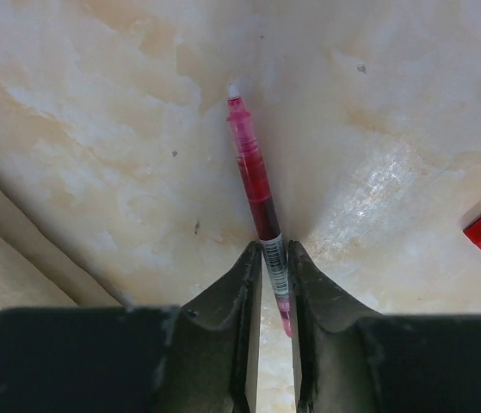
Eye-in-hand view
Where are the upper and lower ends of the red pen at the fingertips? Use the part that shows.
230,83 and 294,335

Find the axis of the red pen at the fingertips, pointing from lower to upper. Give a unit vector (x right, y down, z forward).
x=-0.25, y=-0.88, z=-0.41

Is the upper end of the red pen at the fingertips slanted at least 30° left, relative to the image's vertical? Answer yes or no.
No

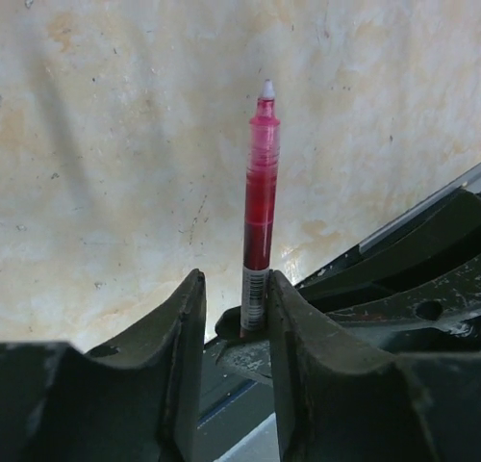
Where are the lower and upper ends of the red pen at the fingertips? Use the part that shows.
251,334 and 268,80

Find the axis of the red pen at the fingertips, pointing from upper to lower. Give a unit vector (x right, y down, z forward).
x=-0.04, y=0.86, z=0.50

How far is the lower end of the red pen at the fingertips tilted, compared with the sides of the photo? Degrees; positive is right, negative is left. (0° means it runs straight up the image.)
-4

